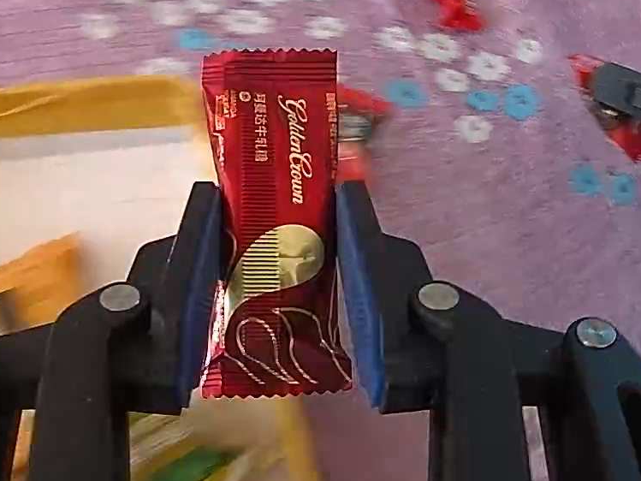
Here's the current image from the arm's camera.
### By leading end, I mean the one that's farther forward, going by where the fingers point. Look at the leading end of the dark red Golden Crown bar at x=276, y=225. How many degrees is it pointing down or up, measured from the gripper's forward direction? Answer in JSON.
{"direction": "up", "degrees": 55}

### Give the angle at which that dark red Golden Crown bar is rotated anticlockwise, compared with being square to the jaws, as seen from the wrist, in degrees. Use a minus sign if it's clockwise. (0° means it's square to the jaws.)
1

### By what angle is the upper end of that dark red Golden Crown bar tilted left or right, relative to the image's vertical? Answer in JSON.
{"direction": "left", "degrees": 1}

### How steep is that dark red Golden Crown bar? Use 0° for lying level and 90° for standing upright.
19 degrees

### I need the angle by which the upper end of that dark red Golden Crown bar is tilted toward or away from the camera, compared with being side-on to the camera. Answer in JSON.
{"direction": "away", "degrees": 2}

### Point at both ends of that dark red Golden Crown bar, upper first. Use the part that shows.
x=273, y=49 and x=278, y=400

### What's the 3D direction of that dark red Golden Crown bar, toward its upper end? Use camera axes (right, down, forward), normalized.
(-0.03, -1.00, 0.00)

